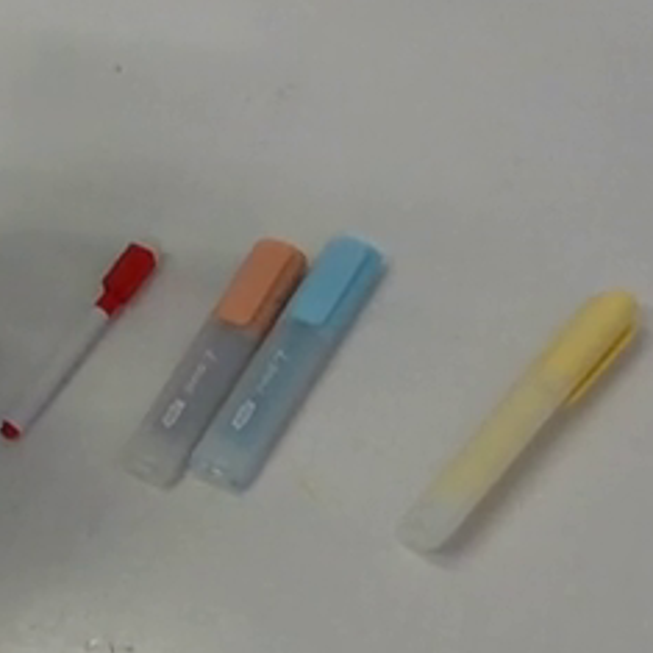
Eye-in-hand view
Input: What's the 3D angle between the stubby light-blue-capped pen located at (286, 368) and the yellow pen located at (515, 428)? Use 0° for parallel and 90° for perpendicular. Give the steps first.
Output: Ends: upper (366, 243); lower (212, 484)
Axis, lower to upper (right, down, forward): (0.46, -0.80, 0.40)
Other ends: upper (630, 295); lower (412, 548)
Other axis, lower to upper: (0.58, -0.76, 0.30)
Result: 9 deg
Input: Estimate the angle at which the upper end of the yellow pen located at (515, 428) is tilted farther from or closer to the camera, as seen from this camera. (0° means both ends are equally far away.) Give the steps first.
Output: Ends: upper (630, 295); lower (412, 548)
Axis, lower to upper (right, down, forward): (0.58, -0.76, 0.30)
Result: 18 deg farther from the camera
